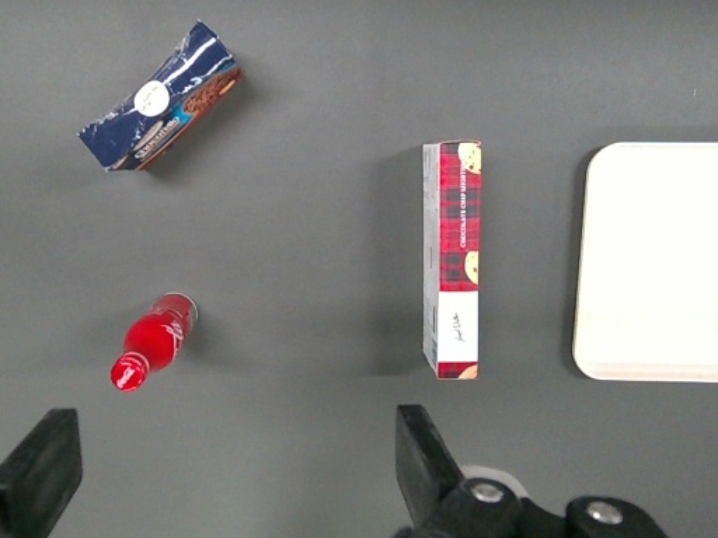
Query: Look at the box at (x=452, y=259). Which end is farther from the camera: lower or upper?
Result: Lower
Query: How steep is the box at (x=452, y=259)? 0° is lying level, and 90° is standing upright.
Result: 1 degree
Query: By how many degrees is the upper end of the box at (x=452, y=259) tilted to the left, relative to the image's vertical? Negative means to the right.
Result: -1
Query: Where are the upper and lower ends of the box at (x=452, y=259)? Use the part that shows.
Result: (x=454, y=140) and (x=449, y=379)
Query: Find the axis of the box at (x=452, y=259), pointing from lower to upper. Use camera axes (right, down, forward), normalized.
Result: (0.00, -0.98, -0.19)
